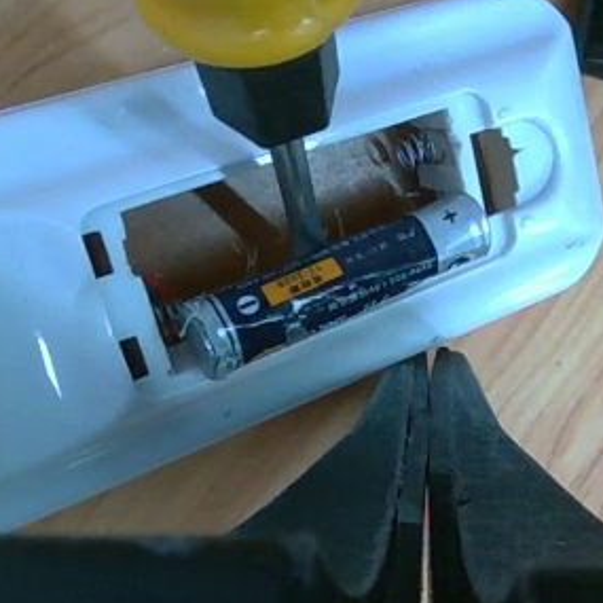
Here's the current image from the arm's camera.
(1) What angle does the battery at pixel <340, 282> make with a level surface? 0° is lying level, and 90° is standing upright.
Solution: 4°
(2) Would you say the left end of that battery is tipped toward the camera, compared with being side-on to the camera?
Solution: yes
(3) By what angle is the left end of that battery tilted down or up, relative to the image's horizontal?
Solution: down by 24°
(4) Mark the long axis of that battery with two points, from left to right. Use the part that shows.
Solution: <189, 350> and <486, 216>
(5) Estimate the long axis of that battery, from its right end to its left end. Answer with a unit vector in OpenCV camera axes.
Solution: x=-0.86, y=0.39, z=-0.32
